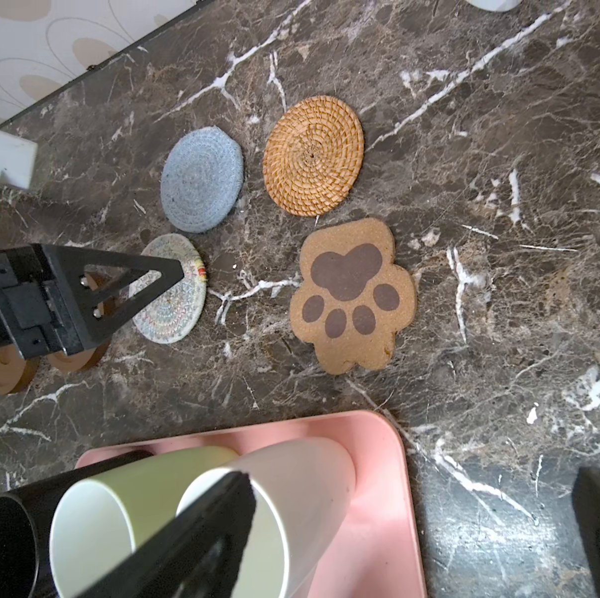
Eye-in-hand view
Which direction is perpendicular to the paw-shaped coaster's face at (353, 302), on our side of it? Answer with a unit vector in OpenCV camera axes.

(-0.58, -0.08, -0.81)

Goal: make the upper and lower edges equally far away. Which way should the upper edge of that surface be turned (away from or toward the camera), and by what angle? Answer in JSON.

{"turn": "toward", "degrees": 5}

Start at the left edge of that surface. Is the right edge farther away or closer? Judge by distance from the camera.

Closer.

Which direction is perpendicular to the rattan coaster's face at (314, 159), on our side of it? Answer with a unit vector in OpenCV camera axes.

(-0.60, -0.09, -0.80)

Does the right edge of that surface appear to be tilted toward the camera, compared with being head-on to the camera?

Yes.

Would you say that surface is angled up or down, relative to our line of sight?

Up.

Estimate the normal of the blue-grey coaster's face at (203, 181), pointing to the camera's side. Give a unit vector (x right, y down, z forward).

(-0.58, -0.09, -0.81)

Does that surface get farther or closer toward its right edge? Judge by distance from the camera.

Closer.

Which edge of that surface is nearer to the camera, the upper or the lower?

The lower edge.

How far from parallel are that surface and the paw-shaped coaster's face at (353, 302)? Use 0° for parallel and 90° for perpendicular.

0°.

